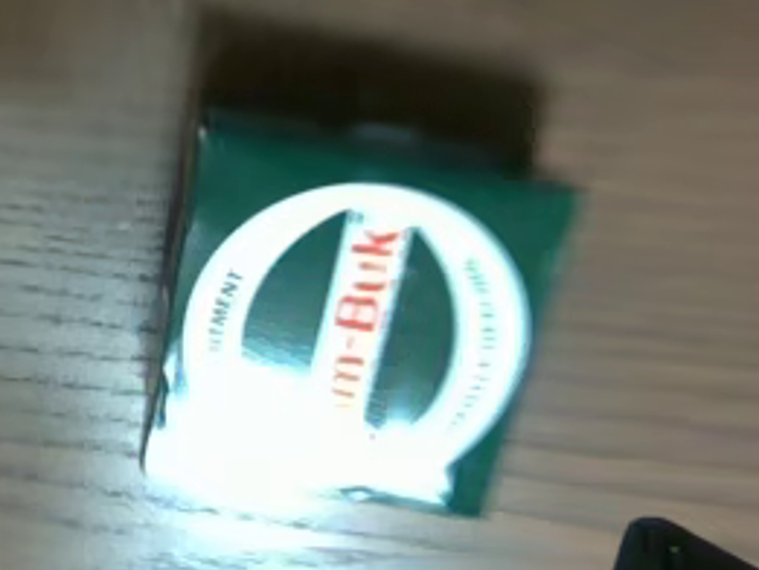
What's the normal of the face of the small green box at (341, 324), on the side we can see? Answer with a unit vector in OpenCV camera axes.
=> (0.17, 0.38, -0.91)
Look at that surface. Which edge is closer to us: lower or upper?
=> upper
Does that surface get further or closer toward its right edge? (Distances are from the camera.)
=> further
